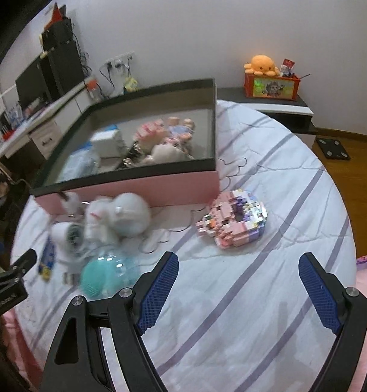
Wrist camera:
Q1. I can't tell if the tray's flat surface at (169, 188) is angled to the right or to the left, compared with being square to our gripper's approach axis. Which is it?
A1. to the right

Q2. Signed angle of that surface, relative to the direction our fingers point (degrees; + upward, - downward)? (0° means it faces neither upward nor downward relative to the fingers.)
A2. -39

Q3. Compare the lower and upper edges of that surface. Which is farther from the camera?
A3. the lower edge

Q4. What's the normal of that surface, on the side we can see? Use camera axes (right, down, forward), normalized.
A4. [-0.06, 0.77, -0.64]

